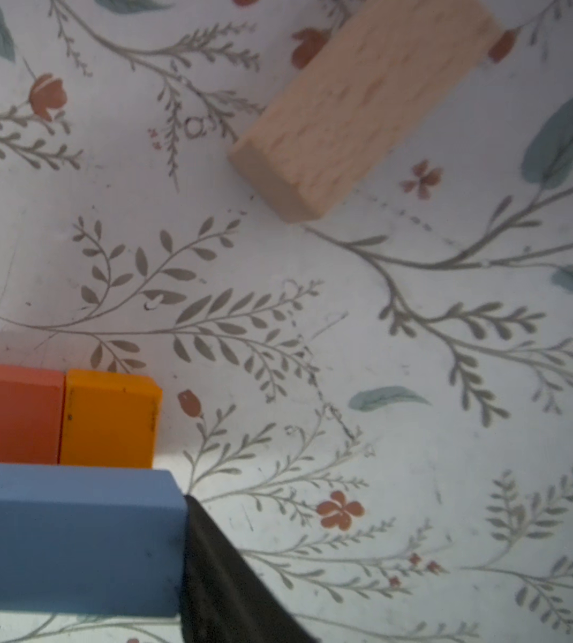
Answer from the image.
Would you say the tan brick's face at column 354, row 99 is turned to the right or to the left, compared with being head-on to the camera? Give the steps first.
Normal (right, down, forward): x=0.50, y=0.13, z=-0.86
Result: to the right
